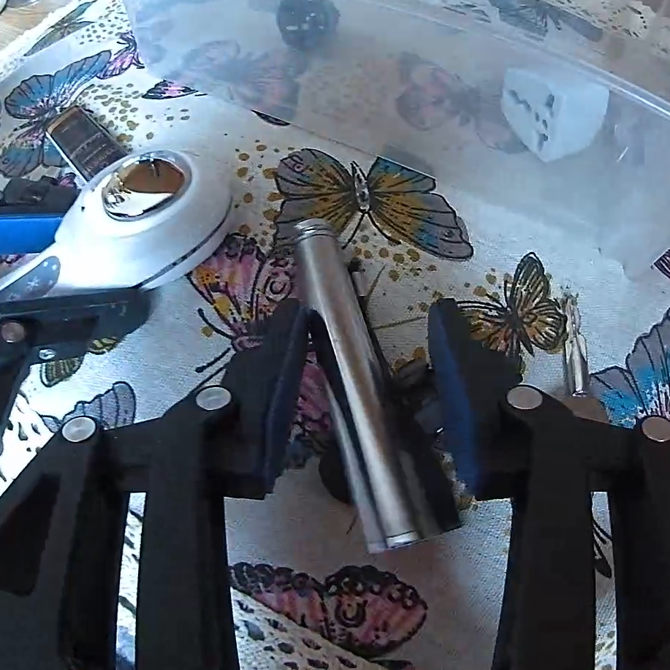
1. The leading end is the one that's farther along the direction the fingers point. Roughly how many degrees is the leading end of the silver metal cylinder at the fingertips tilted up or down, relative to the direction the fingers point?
up by 34°
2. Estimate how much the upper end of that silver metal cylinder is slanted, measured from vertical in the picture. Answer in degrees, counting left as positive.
15
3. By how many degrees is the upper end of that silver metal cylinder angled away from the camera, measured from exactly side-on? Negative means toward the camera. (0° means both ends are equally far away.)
21
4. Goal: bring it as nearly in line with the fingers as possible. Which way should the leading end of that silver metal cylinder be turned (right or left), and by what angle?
turn it right by 17°
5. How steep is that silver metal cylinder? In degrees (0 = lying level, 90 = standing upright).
6°
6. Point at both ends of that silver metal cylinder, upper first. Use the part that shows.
(312, 218) and (401, 546)
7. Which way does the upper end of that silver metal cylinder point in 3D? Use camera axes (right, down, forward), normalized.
(-0.21, -0.88, 0.42)
